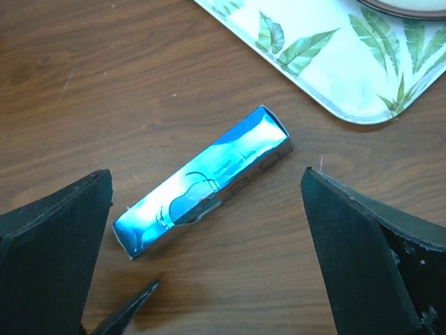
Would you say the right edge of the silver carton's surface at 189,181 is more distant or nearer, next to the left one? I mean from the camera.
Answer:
nearer
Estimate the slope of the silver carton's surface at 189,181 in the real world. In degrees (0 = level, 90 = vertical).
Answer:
2 degrees
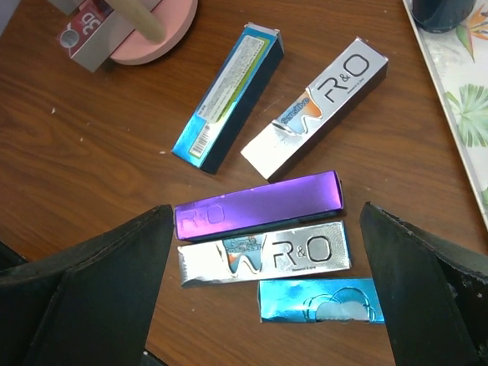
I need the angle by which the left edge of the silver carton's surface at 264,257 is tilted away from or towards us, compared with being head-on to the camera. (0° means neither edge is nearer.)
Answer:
away by 17 degrees
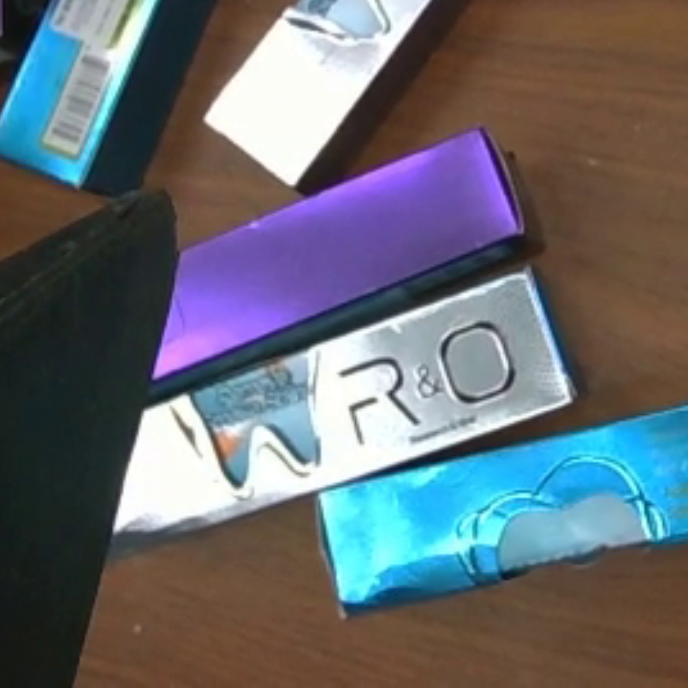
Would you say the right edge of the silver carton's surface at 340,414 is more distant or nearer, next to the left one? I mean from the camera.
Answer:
nearer
